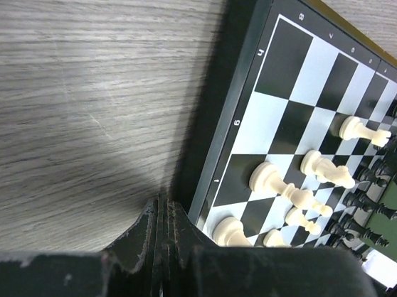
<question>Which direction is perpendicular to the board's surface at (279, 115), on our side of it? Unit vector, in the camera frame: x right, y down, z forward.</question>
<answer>[0.62, 0.40, -0.68]</answer>
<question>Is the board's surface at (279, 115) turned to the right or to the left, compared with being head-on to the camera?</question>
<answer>right</answer>
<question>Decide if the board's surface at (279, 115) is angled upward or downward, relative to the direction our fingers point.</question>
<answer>up</answer>
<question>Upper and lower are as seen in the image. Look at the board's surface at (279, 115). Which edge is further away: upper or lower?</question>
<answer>lower</answer>
